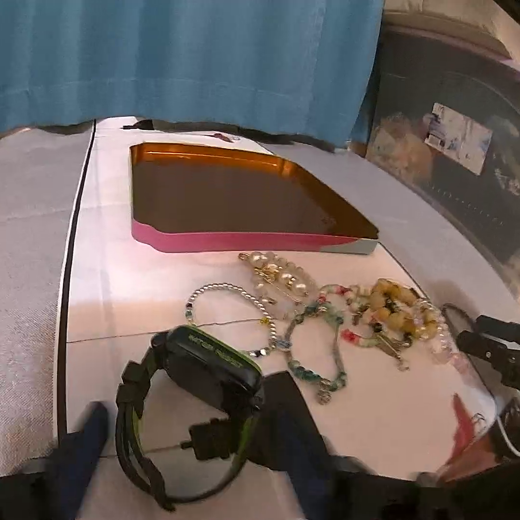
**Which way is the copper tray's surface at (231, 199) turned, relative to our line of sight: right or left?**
right

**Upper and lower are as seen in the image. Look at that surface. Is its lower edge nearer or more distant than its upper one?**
nearer

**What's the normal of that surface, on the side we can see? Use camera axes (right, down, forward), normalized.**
x=0.25, y=-0.80, z=-0.54

